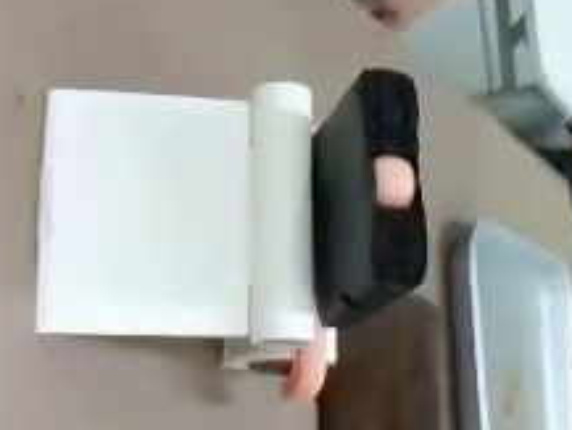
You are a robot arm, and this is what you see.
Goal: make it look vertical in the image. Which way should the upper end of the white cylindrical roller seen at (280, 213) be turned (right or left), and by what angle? Turn it 1° left.
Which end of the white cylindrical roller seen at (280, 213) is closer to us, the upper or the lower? The lower end.
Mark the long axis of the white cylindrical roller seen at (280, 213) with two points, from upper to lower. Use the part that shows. (282, 82) and (280, 344)
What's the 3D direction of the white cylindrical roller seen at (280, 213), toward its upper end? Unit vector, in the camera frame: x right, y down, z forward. x=0.01, y=-0.97, z=0.25
